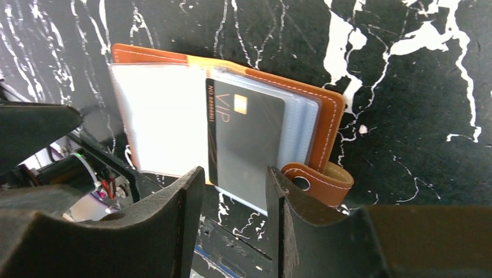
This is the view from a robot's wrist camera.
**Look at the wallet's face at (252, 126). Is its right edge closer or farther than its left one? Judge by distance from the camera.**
Closer

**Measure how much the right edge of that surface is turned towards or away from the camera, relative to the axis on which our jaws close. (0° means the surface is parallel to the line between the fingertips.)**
32 degrees towards

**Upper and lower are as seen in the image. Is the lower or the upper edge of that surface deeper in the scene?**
Lower

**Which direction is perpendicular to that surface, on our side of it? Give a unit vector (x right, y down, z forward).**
x=-0.52, y=0.44, z=-0.73

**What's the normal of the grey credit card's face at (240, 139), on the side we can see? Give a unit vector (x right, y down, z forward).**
x=-0.53, y=0.44, z=-0.72

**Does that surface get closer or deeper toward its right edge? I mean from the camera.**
Closer

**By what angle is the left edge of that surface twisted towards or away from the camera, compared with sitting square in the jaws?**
33 degrees away

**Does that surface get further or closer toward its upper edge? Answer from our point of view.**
Closer

